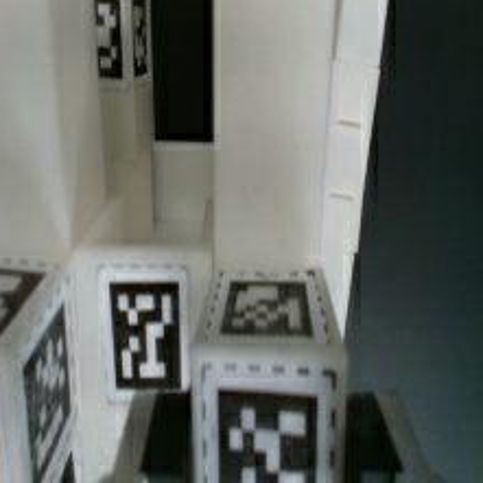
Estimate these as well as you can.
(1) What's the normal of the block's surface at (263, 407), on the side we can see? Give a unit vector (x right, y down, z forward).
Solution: [-0.04, 0.21, -0.98]
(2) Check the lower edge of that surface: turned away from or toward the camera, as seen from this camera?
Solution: Away
